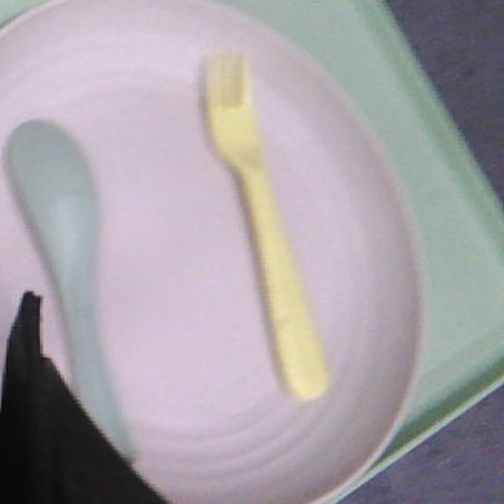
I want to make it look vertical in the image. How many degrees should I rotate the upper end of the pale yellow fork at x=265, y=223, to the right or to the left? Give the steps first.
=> Ends: upper x=215, y=55; lower x=317, y=398
Result: turn it 17° right
